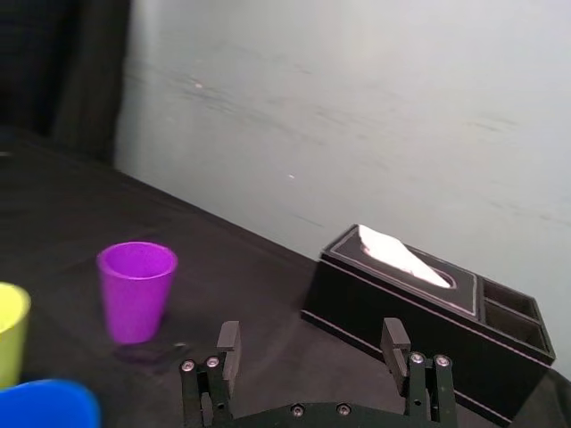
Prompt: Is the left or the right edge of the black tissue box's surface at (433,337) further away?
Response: Left.

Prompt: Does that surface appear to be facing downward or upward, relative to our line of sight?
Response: Down.

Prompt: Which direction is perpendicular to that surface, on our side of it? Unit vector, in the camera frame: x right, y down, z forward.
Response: (-0.48, 0.23, -0.85)

